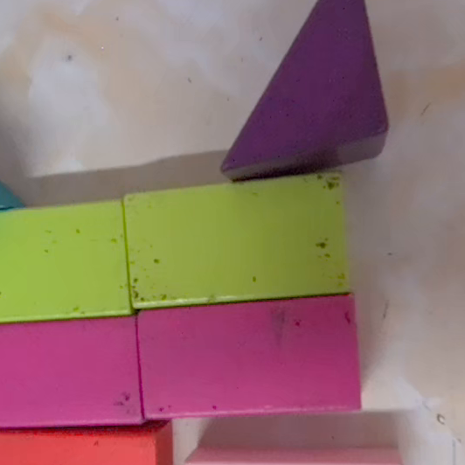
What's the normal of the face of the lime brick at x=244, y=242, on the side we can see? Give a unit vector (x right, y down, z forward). x=-0.19, y=-0.06, z=-0.98
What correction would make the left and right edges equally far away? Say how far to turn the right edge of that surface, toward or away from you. turn it 10 deg away from me
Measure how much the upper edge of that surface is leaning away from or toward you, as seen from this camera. 2 deg away
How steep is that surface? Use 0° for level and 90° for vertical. 1 deg
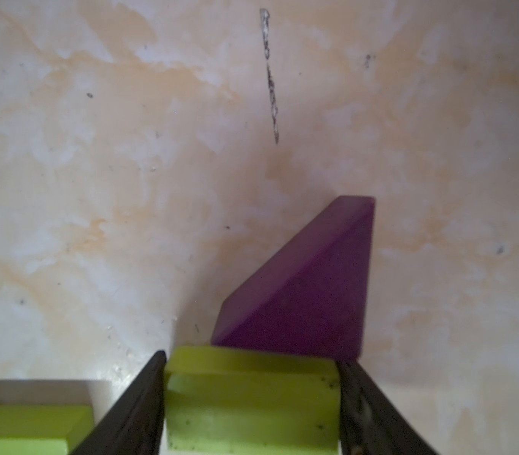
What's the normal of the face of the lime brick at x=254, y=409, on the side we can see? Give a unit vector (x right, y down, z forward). x=0.03, y=0.10, z=-0.99
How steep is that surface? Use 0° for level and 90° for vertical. 1 deg
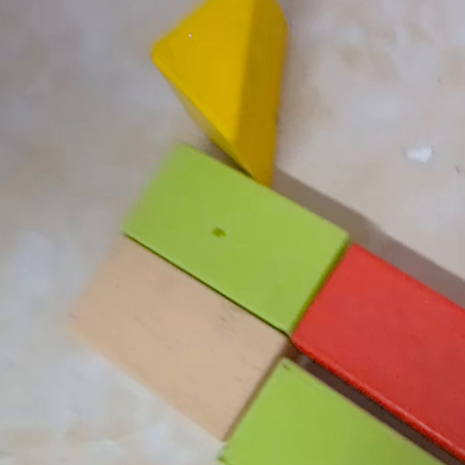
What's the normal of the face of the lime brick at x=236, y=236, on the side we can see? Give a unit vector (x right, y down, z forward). x=-0.35, y=-0.42, z=-0.84
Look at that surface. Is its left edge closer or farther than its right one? farther
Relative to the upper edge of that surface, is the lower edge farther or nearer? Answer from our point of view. nearer
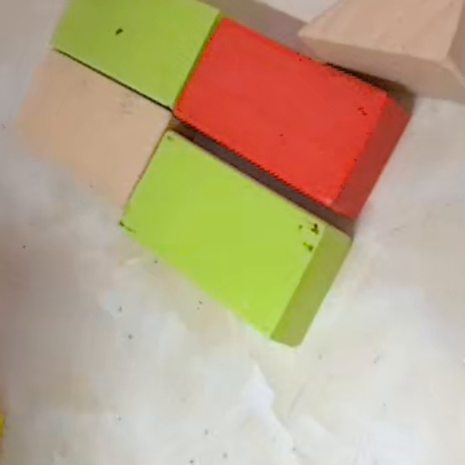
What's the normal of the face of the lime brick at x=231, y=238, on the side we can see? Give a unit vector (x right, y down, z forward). x=-0.53, y=-0.23, z=-0.82
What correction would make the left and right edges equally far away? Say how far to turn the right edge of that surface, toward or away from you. turn it 33 deg away from me
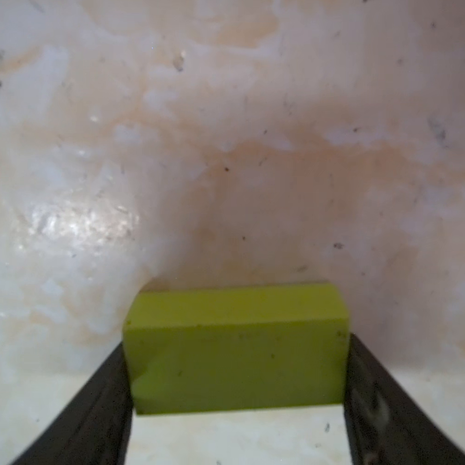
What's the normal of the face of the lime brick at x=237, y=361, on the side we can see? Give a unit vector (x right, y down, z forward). x=0.01, y=0.38, z=-0.92
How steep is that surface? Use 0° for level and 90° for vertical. 3 deg
